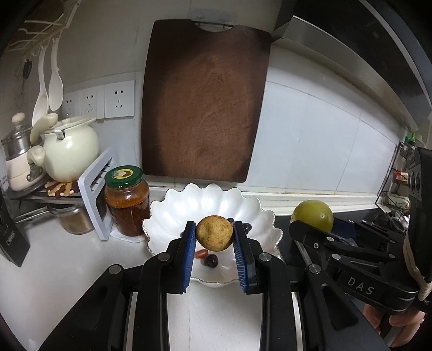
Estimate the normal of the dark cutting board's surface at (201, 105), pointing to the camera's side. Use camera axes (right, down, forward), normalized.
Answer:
x=0.08, y=0.45, z=-0.89
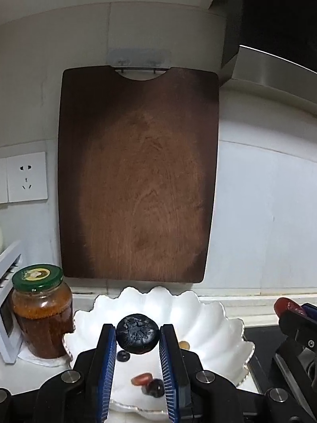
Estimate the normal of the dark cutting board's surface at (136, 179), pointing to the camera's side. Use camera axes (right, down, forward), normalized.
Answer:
x=0.06, y=0.17, z=-0.98
